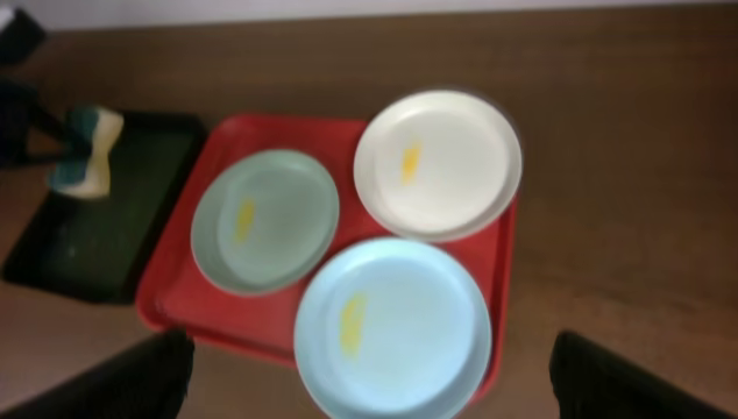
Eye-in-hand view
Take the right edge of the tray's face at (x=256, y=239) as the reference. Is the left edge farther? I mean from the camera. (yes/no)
yes

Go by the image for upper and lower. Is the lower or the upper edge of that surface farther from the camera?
the upper edge

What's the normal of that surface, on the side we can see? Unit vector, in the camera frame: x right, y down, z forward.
[-0.18, -0.44, -0.88]

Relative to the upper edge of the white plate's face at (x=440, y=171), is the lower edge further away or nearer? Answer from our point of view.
nearer

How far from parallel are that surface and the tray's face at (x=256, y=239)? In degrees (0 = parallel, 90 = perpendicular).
8°

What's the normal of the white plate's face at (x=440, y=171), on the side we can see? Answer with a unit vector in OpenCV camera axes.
[-0.19, -0.32, -0.93]

